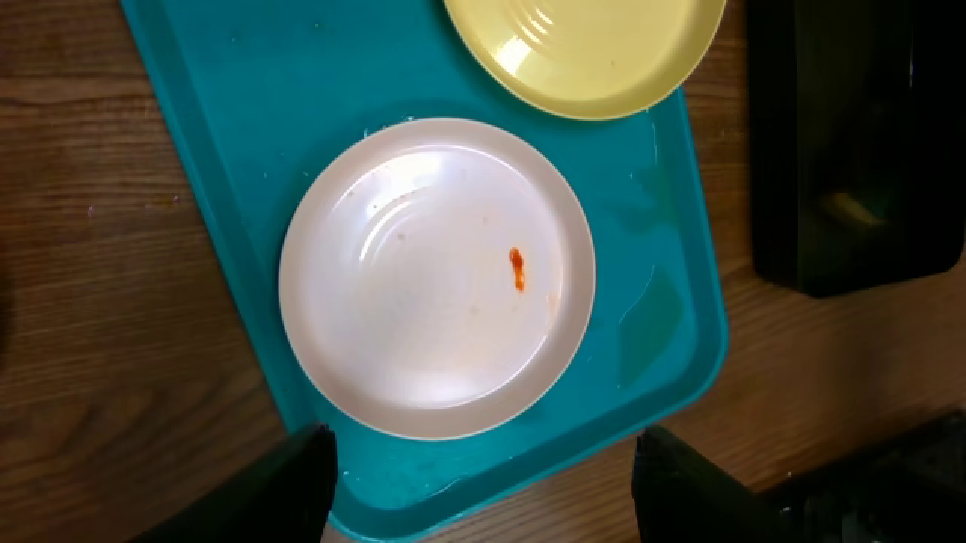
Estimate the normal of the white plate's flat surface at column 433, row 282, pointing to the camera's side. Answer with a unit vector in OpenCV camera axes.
[0.34, 0.12, -0.93]
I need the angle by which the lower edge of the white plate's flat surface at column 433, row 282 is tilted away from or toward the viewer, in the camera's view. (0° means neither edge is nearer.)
away by 9°
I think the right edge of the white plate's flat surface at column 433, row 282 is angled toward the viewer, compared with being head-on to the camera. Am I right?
no
